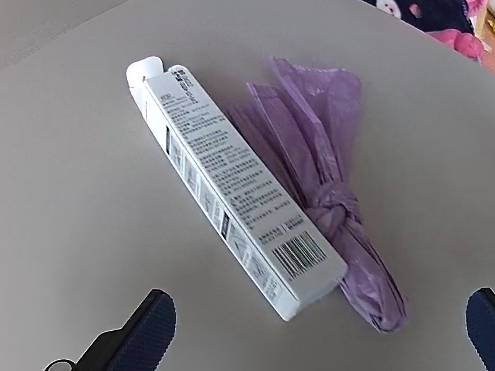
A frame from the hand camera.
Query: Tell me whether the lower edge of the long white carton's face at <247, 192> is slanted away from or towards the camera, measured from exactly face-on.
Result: Towards.
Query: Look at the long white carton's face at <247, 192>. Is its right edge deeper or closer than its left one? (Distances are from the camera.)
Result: Deeper.
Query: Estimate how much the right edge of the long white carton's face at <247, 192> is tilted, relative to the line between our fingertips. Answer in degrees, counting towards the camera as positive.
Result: -16
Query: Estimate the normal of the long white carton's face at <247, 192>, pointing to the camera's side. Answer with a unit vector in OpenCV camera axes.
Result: [0.12, -0.59, -0.80]
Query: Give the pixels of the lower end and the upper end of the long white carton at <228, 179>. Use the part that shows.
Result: <316, 302> and <147, 53>
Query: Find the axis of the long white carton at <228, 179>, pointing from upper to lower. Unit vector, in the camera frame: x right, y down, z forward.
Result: [0.52, 0.73, -0.44]
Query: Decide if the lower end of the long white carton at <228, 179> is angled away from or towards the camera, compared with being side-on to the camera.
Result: Towards.
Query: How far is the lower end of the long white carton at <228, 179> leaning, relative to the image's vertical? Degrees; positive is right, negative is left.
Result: 34
